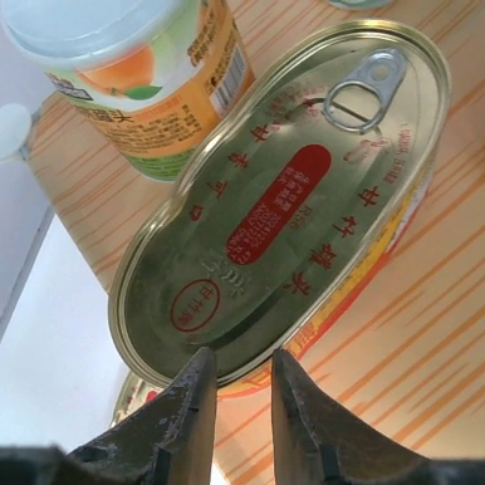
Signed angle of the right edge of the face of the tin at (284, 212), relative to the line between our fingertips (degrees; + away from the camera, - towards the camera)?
-18
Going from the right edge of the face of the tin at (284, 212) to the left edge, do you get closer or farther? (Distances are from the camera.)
farther
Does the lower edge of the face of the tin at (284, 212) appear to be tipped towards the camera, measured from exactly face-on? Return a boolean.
true
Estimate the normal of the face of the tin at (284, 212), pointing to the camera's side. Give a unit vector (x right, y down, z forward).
x=-0.30, y=-0.34, z=-0.89
